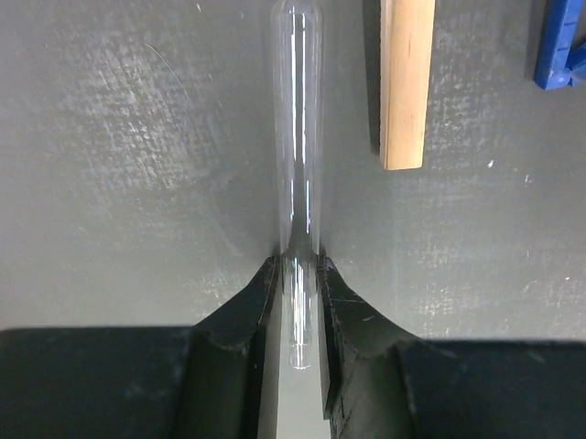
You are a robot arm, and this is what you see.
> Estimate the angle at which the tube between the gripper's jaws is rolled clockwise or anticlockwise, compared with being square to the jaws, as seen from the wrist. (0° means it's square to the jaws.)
0°.
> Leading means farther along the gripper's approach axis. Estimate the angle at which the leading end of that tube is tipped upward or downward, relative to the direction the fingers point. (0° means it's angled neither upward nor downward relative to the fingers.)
71° up.
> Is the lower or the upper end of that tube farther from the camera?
Lower.
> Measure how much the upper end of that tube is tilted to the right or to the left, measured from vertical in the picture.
1° left.
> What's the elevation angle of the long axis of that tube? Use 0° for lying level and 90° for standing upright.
1°.
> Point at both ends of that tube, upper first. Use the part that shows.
(296, 0) and (300, 369)
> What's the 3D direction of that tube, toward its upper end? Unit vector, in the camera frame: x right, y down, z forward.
[-0.02, -0.86, -0.51]
